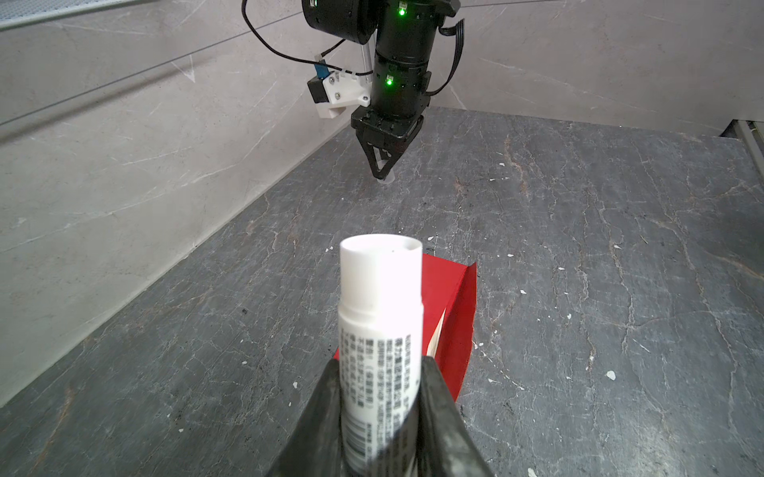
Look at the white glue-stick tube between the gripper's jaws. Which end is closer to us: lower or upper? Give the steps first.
Ends: upper [384, 234]; lower [376, 476]
Axis, lower to upper (right, down, forward): (0.04, -0.99, -0.13)
Result: Upper
